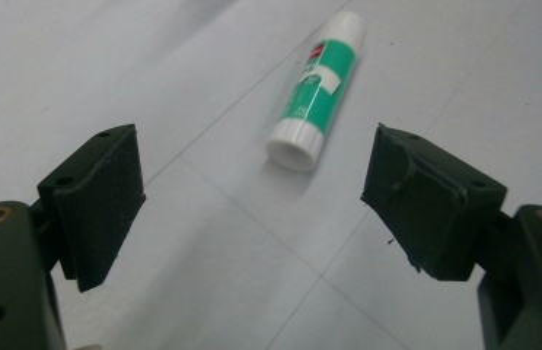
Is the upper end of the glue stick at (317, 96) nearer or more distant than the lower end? More distant
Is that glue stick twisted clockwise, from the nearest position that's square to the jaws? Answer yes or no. Yes
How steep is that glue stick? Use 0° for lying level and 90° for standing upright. 3°
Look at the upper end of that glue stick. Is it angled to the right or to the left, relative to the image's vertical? To the right
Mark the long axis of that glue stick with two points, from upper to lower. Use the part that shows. (352, 12) and (286, 168)
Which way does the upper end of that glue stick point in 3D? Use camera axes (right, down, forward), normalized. (0.37, -0.85, 0.37)
